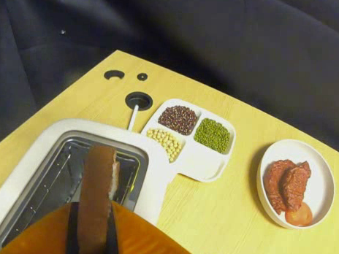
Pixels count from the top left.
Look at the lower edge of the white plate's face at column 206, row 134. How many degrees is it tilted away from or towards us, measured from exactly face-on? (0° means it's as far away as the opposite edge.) 37 degrees towards
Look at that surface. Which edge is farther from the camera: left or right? Right
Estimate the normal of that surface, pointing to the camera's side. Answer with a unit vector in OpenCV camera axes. x=0.21, y=-0.60, z=-0.77
